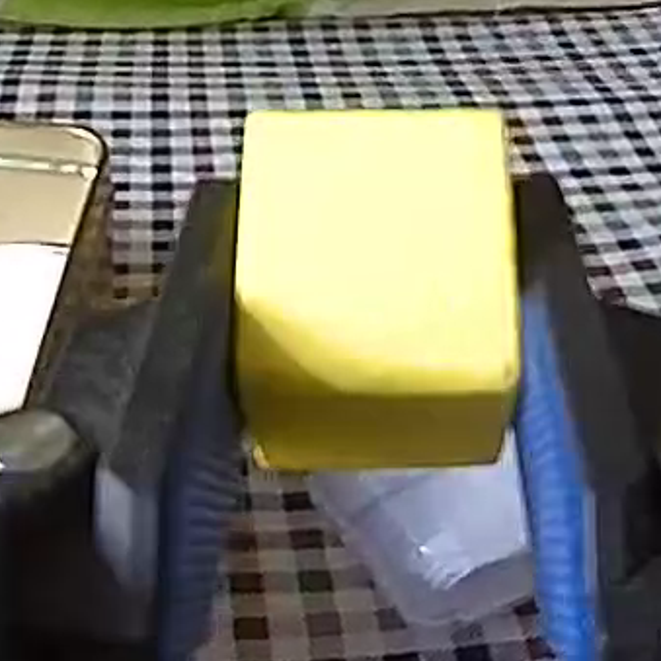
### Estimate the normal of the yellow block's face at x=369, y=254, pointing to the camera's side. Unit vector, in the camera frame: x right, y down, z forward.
[-0.07, -0.32, -0.95]

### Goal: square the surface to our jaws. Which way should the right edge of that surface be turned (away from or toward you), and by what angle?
Turn it 3 degrees away from me

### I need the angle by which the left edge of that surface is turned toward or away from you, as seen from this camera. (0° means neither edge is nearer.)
2 degrees away

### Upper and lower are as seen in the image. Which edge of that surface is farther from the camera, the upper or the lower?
Upper

